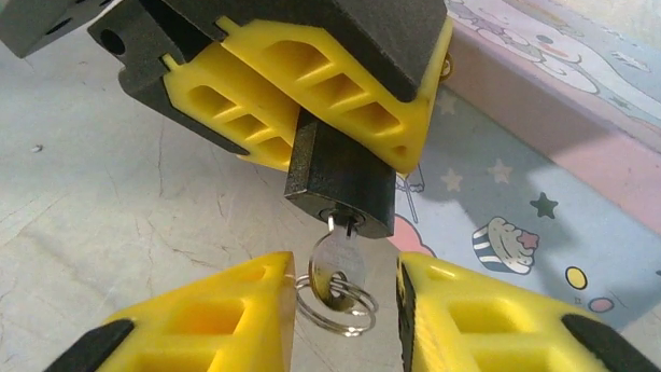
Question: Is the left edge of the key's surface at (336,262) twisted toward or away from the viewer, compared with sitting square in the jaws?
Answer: Toward the viewer

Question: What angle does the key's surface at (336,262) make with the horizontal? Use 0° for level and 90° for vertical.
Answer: 33 degrees

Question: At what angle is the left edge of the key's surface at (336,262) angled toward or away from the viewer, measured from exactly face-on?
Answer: 30 degrees toward the viewer

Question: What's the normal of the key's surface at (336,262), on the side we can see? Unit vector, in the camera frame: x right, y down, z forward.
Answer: [0.48, -0.13, -0.87]

